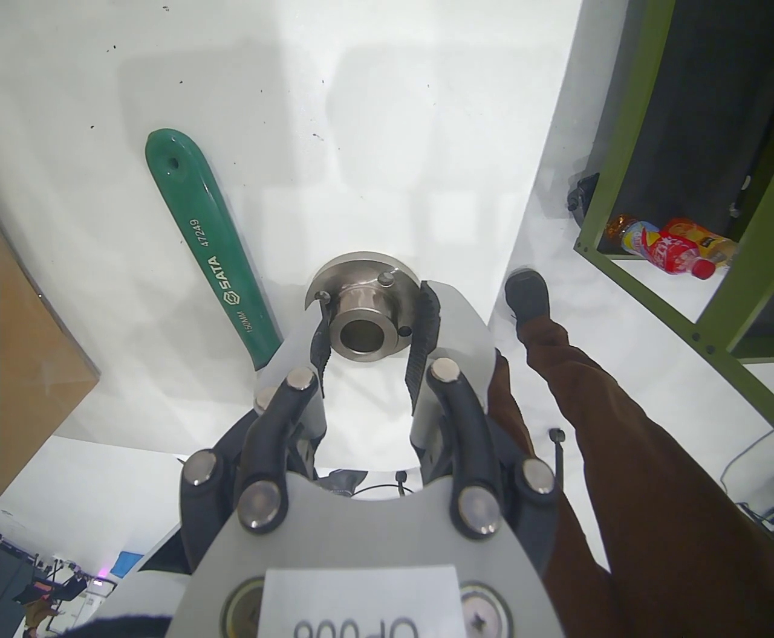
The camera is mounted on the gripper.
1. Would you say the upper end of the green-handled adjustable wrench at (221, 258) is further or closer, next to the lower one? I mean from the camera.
closer
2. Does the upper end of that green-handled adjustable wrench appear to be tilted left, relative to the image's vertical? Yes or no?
yes
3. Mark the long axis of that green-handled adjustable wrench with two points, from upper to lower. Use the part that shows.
(161, 129) and (272, 362)
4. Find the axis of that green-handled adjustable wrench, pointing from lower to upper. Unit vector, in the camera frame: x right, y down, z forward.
[-0.14, -0.80, -0.59]
